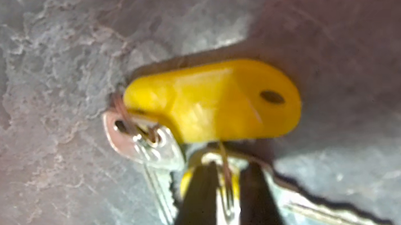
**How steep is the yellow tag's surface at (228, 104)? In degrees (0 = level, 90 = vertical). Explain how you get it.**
Normal (right, down, forward): [-0.33, 0.71, -0.62]
Up: [-0.34, 0.72, -0.60]
Result: 1°.

